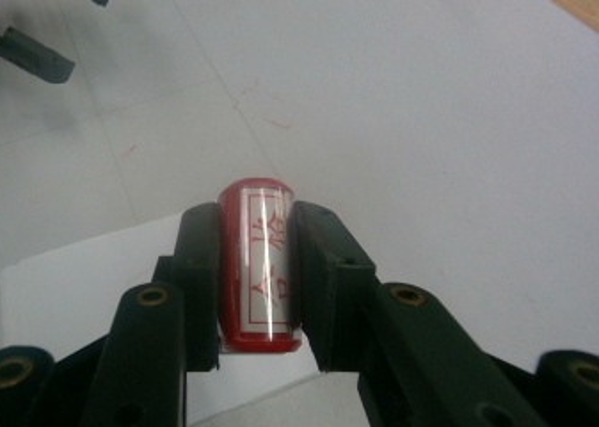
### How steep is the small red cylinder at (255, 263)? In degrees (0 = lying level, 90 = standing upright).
7°

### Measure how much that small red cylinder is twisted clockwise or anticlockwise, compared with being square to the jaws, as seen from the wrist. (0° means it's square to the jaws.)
0°

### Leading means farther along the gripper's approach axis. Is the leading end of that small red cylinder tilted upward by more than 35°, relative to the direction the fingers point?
yes

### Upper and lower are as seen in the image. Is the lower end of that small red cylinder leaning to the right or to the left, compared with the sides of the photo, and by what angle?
1° right

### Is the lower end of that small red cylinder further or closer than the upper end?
closer

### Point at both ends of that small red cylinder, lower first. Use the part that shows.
(257, 351) and (253, 179)

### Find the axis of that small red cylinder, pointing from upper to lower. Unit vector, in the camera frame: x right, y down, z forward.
(0.07, 0.93, -0.37)

